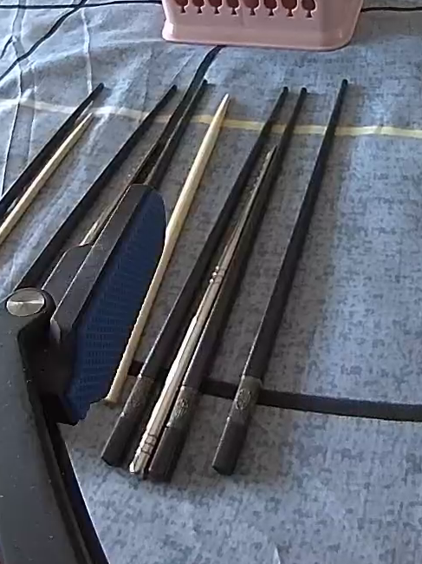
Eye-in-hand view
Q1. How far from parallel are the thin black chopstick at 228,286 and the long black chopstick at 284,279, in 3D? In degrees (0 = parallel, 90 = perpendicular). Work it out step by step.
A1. Ends: lower 155,480; upper 302,88
Axis, upper to lower (right, down, forward): (-0.33, 0.80, -0.50)
Other ends: upper 345,79; lower 219,474
Other axis, lower to upper: (0.34, -0.80, 0.49)
Result: 1°

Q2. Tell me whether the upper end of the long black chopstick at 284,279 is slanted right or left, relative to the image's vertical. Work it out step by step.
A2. Ends: upper 345,79; lower 219,474
Result: right

